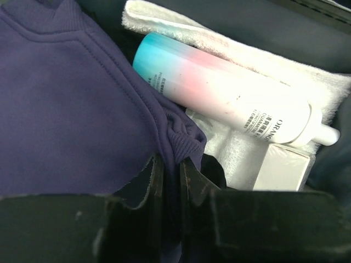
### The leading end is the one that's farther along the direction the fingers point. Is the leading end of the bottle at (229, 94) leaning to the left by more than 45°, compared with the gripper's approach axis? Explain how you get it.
Ends: left (135, 54); right (337, 140)
Axis, right to left (right, down, forward): (-0.90, -0.41, 0.11)
Fingers: (-0.01, -0.77, 0.64)
Result: Yes.

